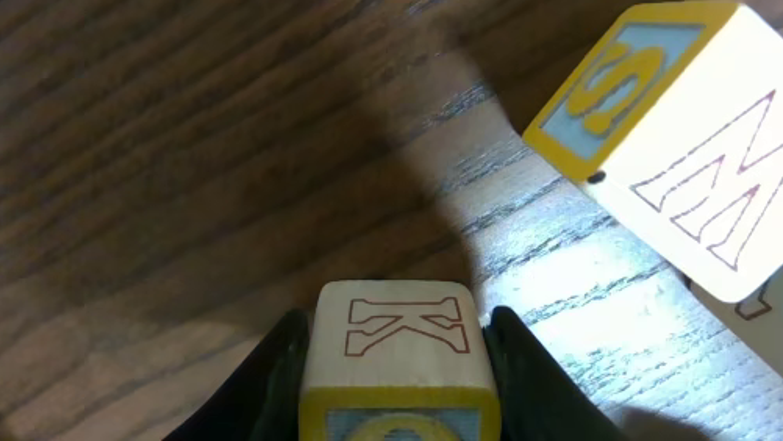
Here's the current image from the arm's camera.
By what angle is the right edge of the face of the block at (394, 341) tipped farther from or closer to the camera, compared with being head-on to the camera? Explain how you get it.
Normal (right, down, forward): x=0.02, y=-0.91, z=-0.41
Result: farther by 2 deg
